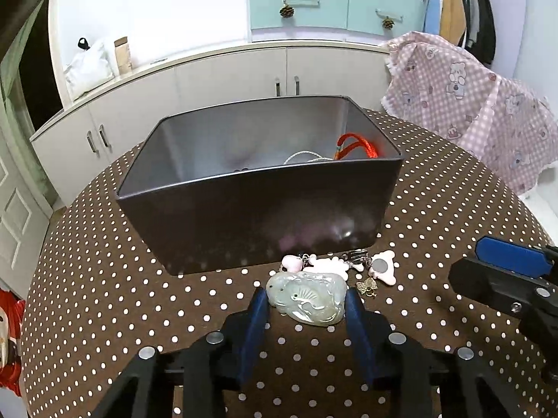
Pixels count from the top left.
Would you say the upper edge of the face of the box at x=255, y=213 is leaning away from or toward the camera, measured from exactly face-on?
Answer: Toward.
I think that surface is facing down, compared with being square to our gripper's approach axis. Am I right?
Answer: Yes.
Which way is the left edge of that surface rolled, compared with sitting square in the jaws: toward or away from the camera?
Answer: Toward.
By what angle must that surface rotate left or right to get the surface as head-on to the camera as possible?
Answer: Turn it left by 5°.
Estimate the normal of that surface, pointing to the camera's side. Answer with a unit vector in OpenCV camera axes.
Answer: [0.13, 0.69, -0.71]
